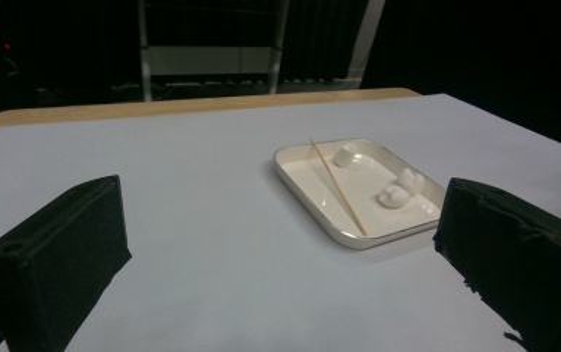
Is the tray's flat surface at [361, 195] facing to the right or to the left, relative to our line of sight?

to the right

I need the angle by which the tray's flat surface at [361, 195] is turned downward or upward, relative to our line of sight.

55 degrees upward

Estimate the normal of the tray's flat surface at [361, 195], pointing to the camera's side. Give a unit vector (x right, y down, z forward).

x=0.16, y=-0.81, z=-0.56

